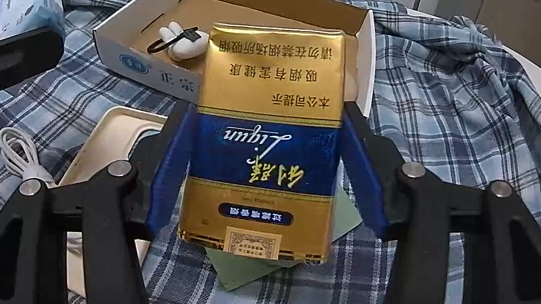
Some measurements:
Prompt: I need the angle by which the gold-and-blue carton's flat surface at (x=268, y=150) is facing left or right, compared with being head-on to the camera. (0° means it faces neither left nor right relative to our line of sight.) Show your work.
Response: Normal (right, down, forward): (-0.12, 0.02, -0.99)
Result: left by 8°

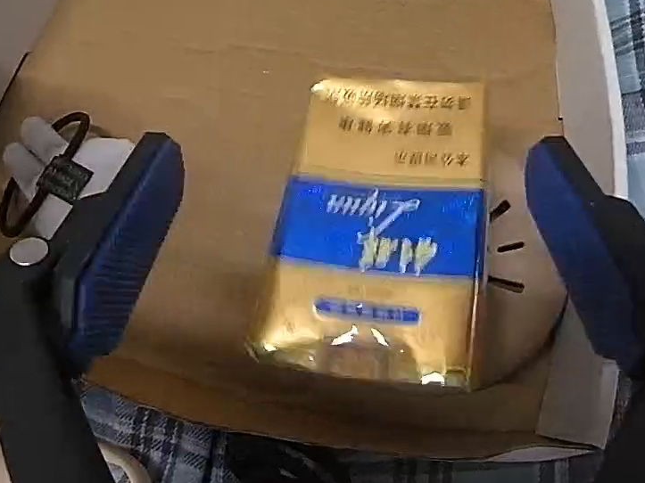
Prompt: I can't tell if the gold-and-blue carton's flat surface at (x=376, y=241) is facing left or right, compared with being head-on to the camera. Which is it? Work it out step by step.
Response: Normal (right, down, forward): (-0.24, -0.28, -0.93)
Result: left

